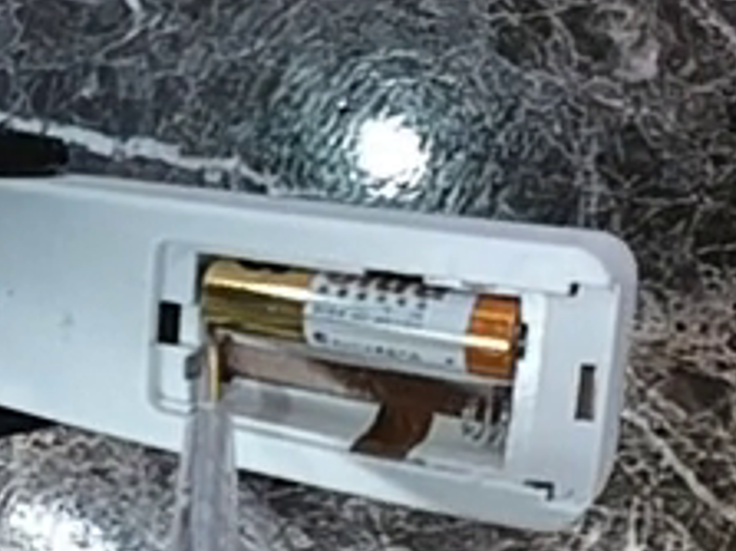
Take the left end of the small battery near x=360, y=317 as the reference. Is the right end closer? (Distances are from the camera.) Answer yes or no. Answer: Yes.
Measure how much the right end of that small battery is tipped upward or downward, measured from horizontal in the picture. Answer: 8° down.
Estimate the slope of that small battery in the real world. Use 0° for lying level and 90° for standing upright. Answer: 0°.
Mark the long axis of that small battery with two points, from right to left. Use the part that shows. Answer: x=522, y=340 and x=199, y=293
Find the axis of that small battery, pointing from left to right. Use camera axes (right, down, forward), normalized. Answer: [0.92, 0.12, -0.38]
